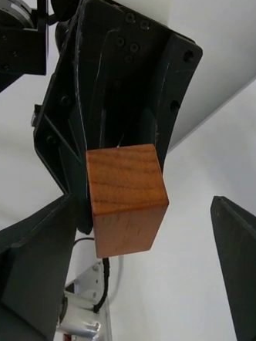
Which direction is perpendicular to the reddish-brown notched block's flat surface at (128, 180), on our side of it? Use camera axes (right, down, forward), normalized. [0.07, -0.52, -0.85]
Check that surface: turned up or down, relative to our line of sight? up
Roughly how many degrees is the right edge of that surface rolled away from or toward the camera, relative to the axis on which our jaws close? away from the camera by 7°
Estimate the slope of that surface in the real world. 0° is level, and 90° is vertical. 49°
